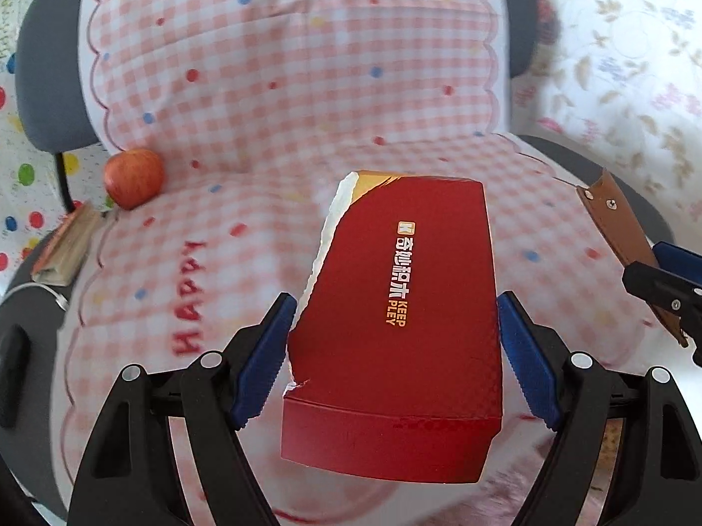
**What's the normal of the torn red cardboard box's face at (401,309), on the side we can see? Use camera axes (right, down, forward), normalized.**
[-0.10, -0.59, -0.80]

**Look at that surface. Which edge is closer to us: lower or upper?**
lower

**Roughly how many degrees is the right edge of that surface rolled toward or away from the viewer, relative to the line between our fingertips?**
0°

